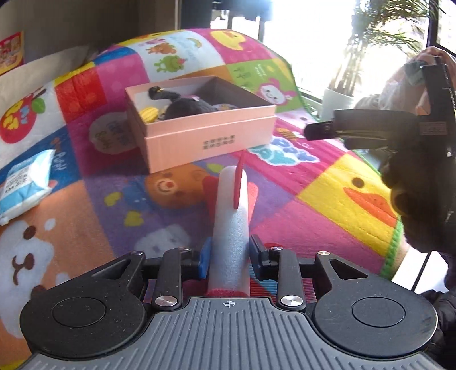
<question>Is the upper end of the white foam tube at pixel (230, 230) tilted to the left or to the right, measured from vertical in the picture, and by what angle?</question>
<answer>1 degree to the left</answer>
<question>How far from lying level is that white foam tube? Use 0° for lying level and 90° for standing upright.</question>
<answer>0 degrees</answer>
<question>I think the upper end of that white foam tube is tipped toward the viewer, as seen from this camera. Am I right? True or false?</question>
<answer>False</answer>
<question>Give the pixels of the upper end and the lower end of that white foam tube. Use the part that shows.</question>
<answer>(229, 166) and (231, 295)</answer>
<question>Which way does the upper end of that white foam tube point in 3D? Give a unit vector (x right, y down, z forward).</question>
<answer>(-0.01, -0.63, 0.77)</answer>
